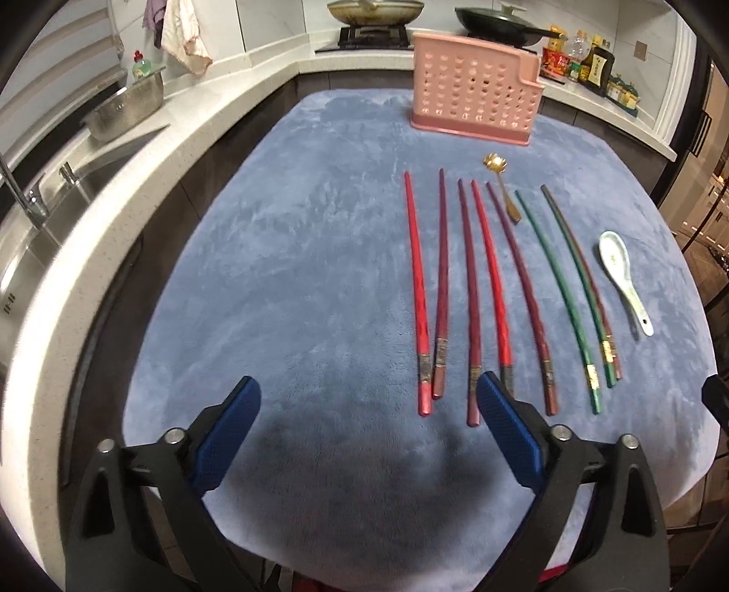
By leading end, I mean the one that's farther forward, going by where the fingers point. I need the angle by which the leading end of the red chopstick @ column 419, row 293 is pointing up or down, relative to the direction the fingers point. 43 degrees up
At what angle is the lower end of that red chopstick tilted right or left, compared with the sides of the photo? 4 degrees right
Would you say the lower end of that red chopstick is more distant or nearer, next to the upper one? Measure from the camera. nearer
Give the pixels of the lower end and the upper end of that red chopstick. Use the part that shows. column 425, row 416 and column 406, row 171
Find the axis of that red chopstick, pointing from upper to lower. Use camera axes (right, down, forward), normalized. x=-0.04, y=0.85, z=-0.52
